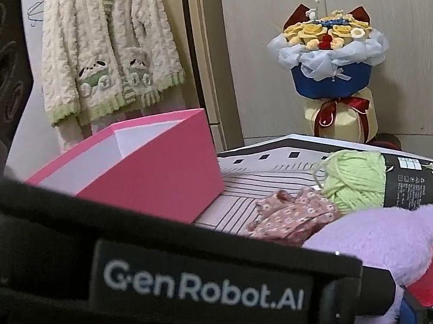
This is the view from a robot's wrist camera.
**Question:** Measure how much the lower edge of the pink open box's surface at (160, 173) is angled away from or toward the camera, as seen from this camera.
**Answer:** 0°

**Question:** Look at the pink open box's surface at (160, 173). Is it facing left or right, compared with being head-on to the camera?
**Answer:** Right

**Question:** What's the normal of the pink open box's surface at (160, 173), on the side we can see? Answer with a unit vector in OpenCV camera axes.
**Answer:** (0.80, 0.00, -0.60)

